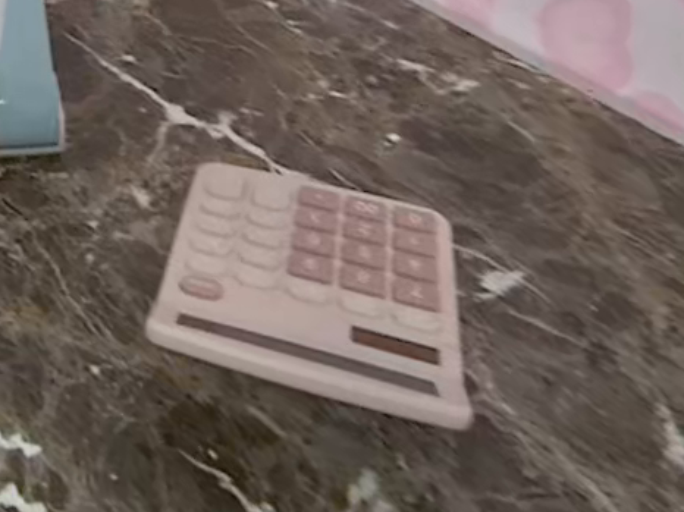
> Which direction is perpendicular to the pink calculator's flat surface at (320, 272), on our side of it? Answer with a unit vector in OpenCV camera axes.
(0.18, -0.79, -0.59)
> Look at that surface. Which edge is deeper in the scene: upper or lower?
upper
